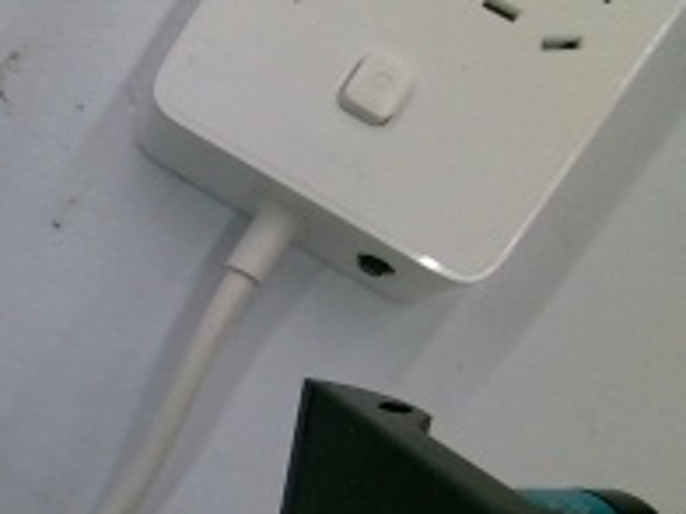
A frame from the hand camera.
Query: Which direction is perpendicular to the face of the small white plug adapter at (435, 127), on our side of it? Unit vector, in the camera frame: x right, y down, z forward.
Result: [0.34, -0.17, -0.93]
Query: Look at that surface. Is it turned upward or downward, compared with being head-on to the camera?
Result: Upward.
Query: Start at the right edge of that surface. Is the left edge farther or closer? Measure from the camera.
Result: Closer.
